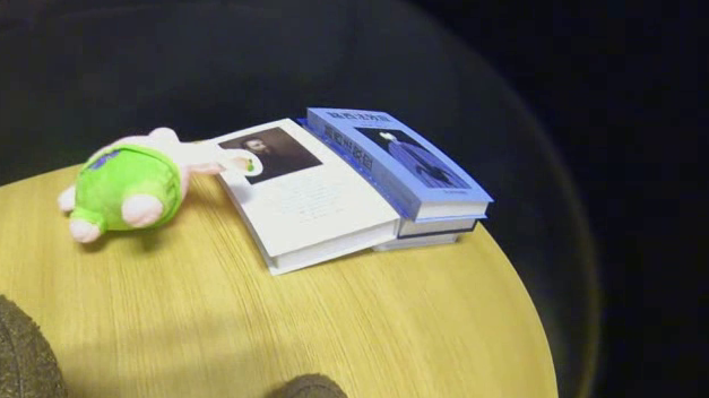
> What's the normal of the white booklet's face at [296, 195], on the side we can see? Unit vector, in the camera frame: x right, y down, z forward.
x=0.07, y=-0.75, z=-0.66
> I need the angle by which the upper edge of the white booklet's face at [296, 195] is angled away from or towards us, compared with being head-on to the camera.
49° away
